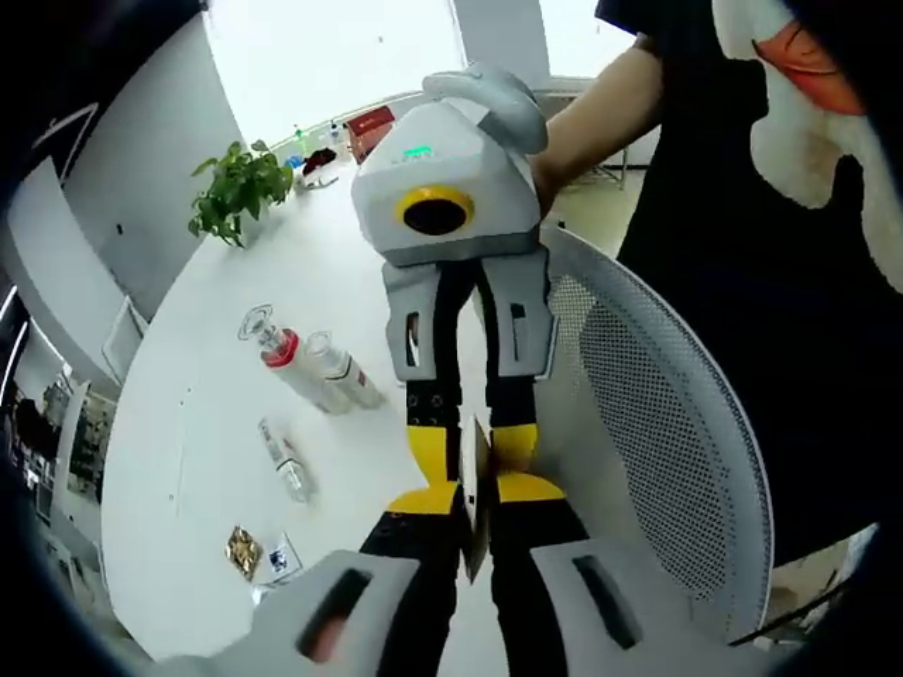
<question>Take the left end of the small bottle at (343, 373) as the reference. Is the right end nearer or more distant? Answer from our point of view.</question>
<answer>More distant</answer>
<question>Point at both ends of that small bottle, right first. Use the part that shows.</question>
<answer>(379, 406) and (308, 338)</answer>
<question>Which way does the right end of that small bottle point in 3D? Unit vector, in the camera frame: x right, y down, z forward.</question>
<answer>(0.29, 0.60, 0.75)</answer>
